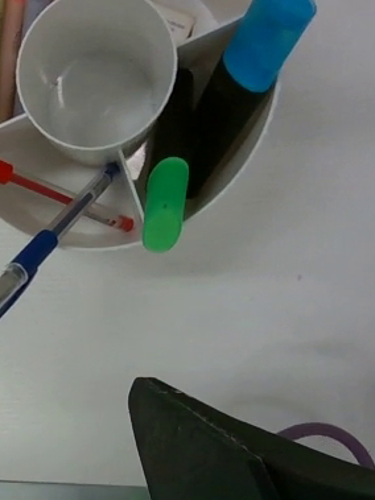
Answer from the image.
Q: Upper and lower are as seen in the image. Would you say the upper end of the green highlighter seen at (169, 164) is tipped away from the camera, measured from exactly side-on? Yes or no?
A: Yes.
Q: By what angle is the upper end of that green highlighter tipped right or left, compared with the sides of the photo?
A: Right by 8°.
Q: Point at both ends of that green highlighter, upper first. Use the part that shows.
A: (182, 69) and (158, 251)
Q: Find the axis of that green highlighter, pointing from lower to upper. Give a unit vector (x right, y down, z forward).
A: x=0.05, y=-0.74, z=0.67
